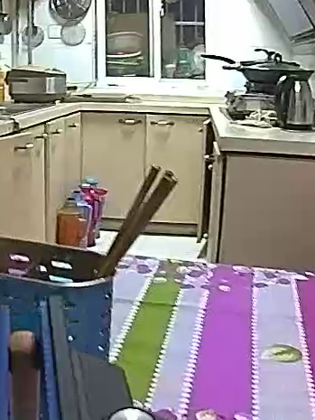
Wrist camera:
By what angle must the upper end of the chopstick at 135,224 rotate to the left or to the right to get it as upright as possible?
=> Turn it to the left by 32°.
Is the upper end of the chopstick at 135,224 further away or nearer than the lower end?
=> Nearer.
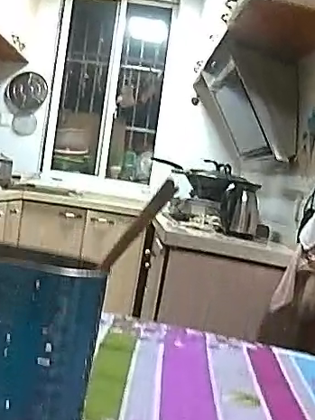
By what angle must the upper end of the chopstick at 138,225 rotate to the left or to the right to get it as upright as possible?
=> Turn it to the left by 30°.
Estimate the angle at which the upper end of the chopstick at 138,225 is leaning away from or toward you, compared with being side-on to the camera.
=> Toward me by 5°.
